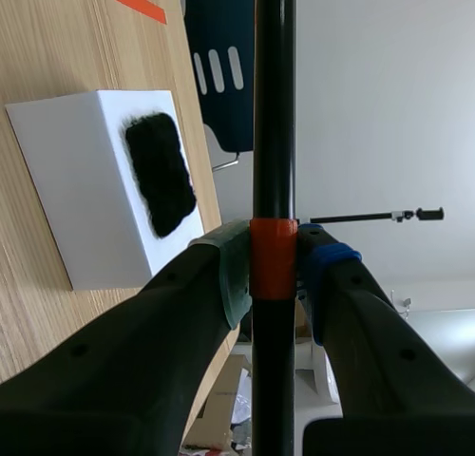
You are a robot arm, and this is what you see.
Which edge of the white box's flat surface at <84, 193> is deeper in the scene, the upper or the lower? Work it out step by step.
Normal (right, down, forward): x=-0.30, y=0.34, z=-0.89
Result: lower
